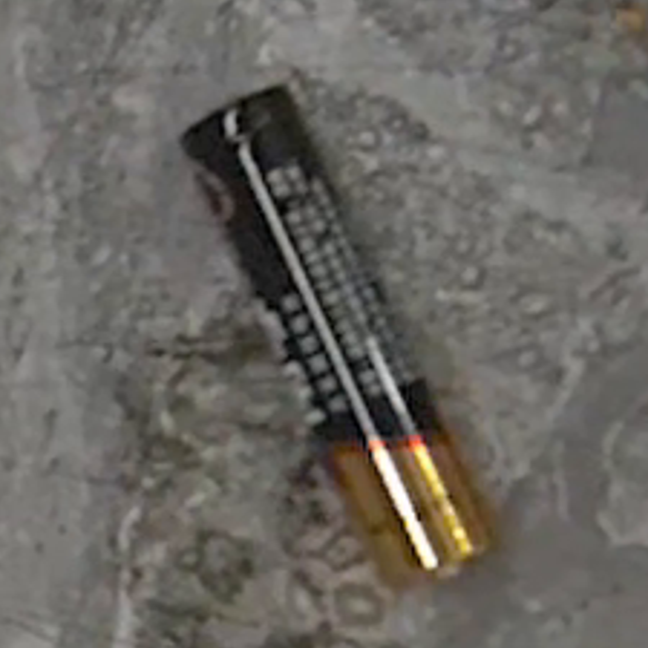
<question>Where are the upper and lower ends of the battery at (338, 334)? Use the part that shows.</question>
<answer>(230, 101) and (450, 575)</answer>
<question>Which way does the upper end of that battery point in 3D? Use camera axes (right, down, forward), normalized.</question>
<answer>x=-0.41, y=-0.91, z=0.05</answer>
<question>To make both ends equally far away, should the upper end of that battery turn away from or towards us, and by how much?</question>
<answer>Turn it 2 deg towards us.</answer>
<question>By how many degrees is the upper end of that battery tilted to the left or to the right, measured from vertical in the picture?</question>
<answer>25 deg left.</answer>
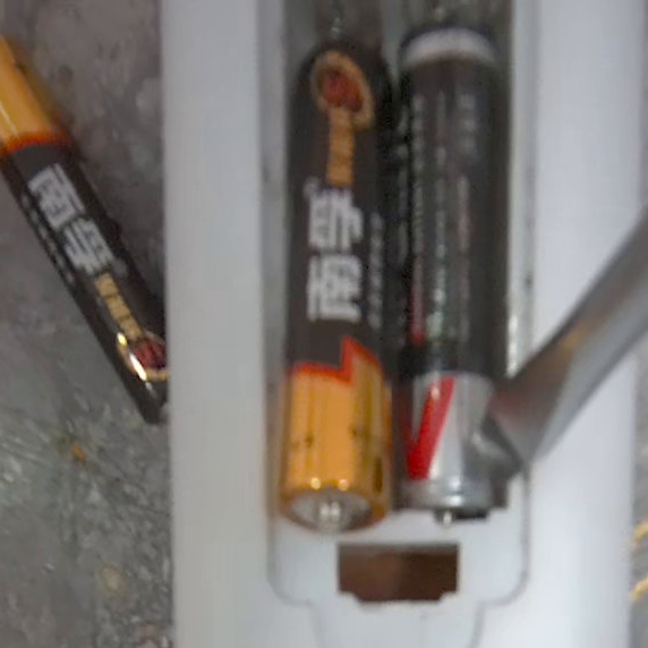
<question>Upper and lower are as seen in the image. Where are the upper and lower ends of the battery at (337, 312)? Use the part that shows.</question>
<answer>(343, 35) and (333, 533)</answer>
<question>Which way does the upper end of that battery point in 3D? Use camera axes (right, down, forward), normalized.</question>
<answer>x=0.04, y=-0.90, z=0.44</answer>
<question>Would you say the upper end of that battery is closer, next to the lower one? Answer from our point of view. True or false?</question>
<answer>False.</answer>
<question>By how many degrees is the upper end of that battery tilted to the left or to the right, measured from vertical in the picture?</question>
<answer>1 deg right.</answer>
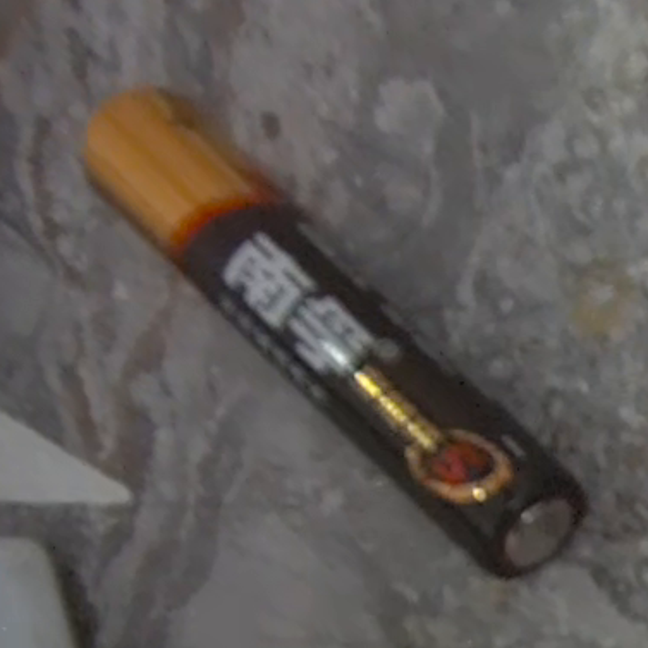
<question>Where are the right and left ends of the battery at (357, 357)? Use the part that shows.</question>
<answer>(557, 552) and (100, 107)</answer>
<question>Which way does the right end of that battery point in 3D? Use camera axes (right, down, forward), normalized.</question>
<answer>x=0.57, y=0.57, z=-0.59</answer>
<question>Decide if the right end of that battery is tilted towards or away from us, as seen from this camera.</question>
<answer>Towards.</answer>
